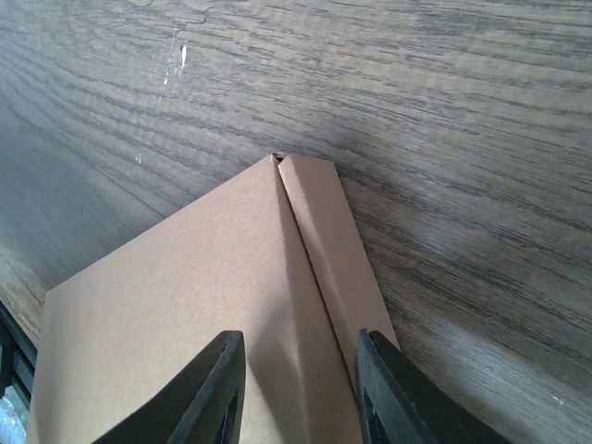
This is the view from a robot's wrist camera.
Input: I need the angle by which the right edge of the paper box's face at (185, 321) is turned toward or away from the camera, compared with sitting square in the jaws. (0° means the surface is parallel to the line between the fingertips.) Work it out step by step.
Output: Normal (right, down, forward): (-0.62, -0.21, -0.75)
Line between the fingertips: (1.00, 0.00, -0.01)
Result: 38° toward
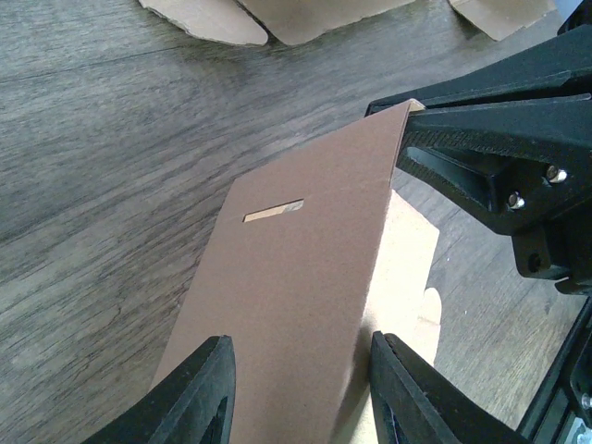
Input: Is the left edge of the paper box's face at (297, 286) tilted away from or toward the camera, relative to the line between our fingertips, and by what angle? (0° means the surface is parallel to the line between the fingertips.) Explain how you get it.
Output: Normal (right, down, forward): (-0.75, -0.43, -0.50)
Line between the fingertips: (1.00, -0.01, -0.02)
Result: 48° away
